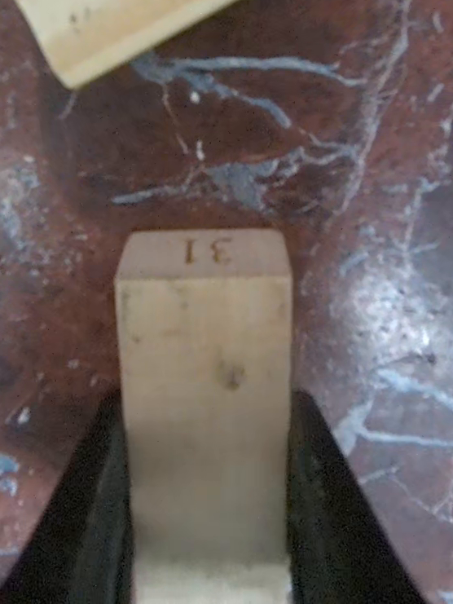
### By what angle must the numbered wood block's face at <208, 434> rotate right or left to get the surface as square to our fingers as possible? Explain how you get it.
Normal (right, down, forward): x=0.04, y=0.51, z=-0.86
Fingers: x=-0.03, y=-0.70, z=0.71
Result: turn it left by 1 degree

